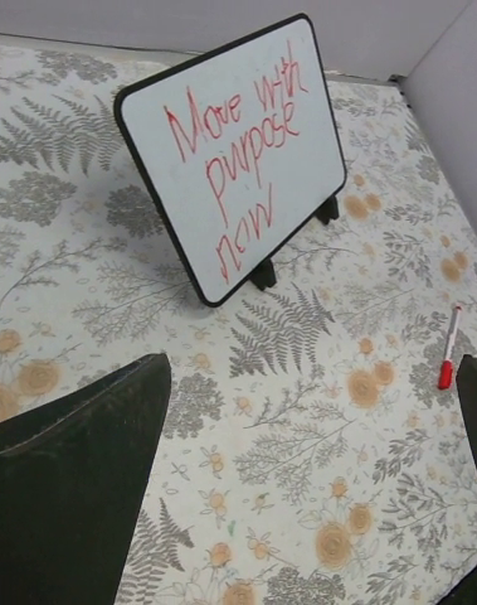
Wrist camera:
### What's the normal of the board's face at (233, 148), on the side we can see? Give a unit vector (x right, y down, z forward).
(0.73, 0.12, -0.67)

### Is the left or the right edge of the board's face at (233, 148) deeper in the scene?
The right edge

